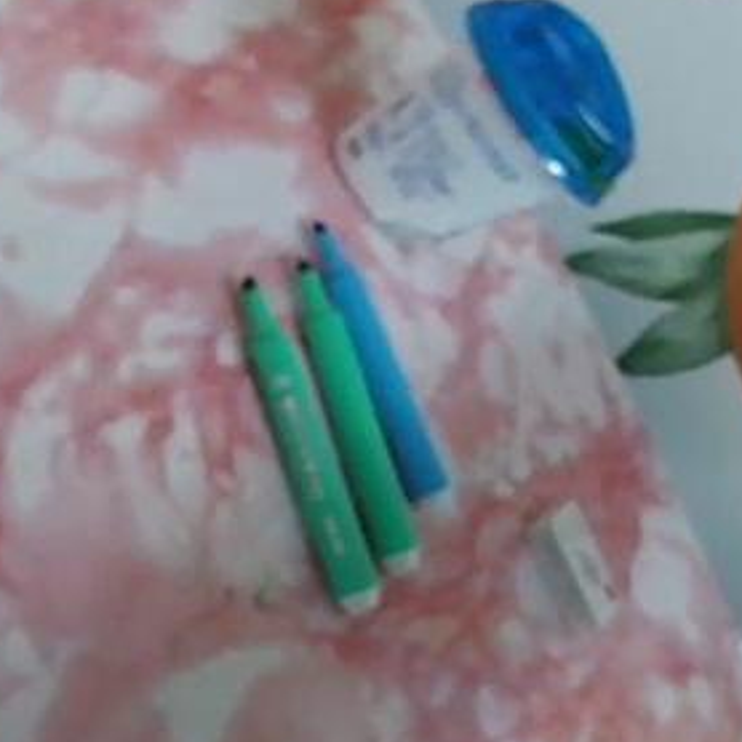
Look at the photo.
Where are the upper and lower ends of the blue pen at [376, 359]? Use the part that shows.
[317, 222] and [435, 497]
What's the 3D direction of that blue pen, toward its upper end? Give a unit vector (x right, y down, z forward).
[-0.39, -0.91, 0.13]
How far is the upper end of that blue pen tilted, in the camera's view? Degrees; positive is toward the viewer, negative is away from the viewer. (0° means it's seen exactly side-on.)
-8
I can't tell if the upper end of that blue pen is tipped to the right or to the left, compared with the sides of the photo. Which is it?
to the left
